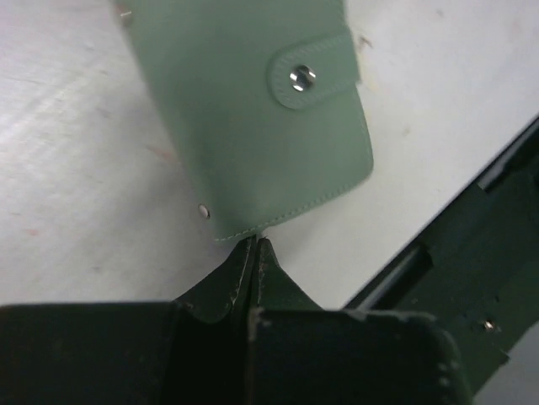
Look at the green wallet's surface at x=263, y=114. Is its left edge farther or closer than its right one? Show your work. Normal (right, down, forward): [0.40, 0.26, -0.88]
Result: Closer
